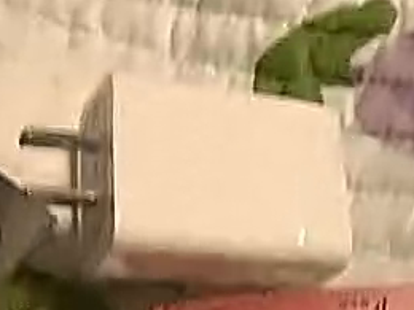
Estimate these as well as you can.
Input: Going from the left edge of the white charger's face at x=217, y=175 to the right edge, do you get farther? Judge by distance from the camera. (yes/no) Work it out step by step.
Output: Normal (right, down, forward): [0.39, -0.46, -0.80]
Result: Yes
